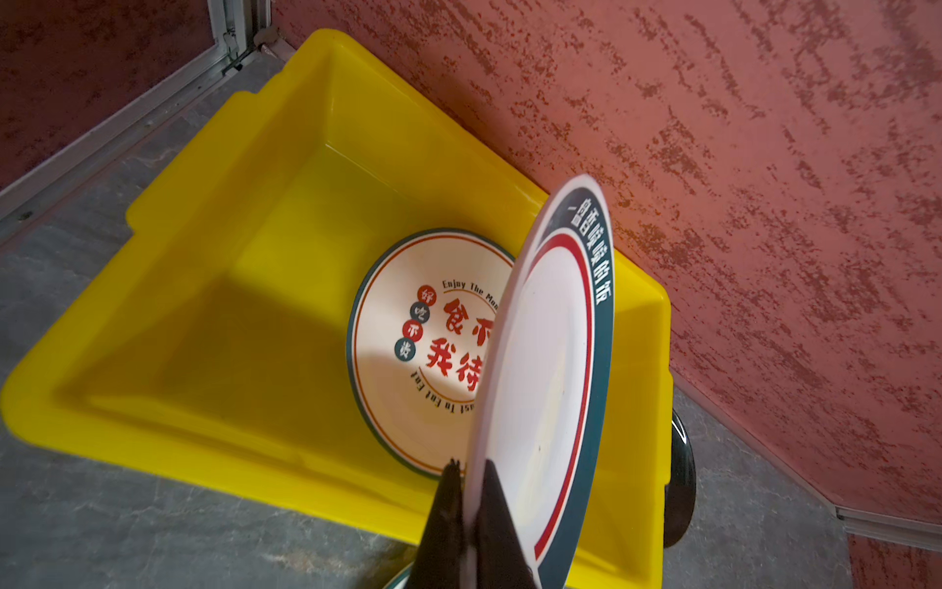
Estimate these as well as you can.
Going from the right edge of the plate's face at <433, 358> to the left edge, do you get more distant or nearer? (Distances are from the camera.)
nearer
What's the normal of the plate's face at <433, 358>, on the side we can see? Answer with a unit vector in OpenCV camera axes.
(0.50, -0.27, -0.82)
